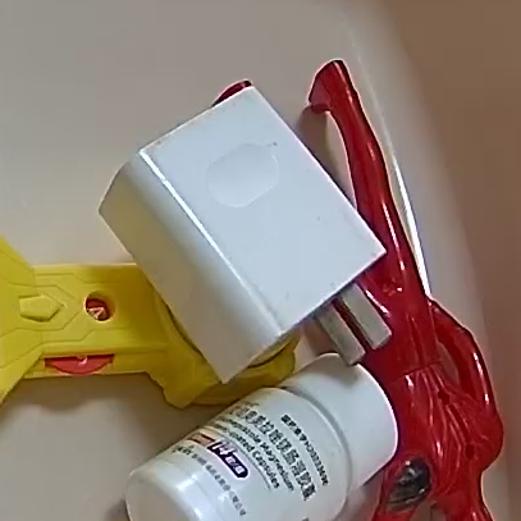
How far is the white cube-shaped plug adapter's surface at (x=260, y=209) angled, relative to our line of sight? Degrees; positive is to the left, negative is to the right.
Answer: -27
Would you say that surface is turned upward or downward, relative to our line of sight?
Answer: Up
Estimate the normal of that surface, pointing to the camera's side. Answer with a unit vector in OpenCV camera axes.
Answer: (0.41, -0.42, -0.81)
